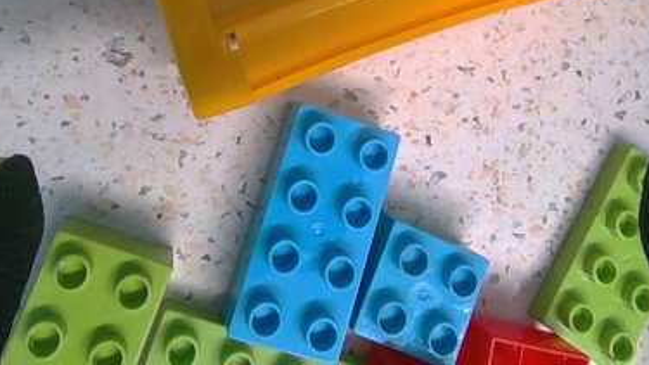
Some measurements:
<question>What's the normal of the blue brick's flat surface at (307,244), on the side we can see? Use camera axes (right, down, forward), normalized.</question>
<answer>(0.21, 0.12, -0.97)</answer>
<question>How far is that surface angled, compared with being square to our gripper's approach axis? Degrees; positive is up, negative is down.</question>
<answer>39</answer>
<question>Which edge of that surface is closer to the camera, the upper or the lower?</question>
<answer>The upper edge</answer>
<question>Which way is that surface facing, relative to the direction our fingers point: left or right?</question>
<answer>Right</answer>
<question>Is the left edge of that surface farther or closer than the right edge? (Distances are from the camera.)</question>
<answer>Closer</answer>
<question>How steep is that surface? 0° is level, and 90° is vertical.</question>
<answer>2 degrees</answer>
